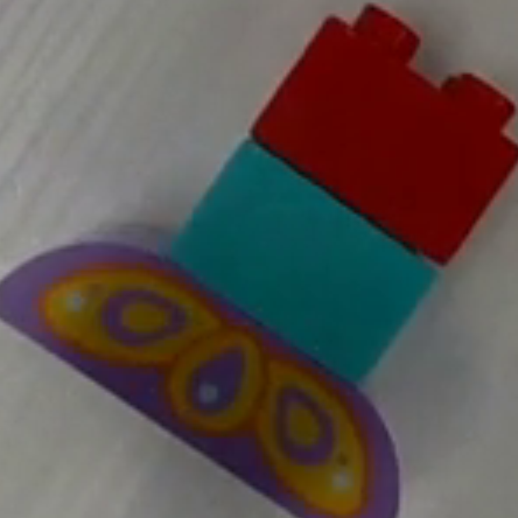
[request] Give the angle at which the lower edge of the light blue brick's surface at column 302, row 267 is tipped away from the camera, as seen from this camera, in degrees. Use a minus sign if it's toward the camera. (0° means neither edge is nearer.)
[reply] 6
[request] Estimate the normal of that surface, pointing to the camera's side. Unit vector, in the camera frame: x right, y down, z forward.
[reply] (-0.02, 0.09, -1.00)
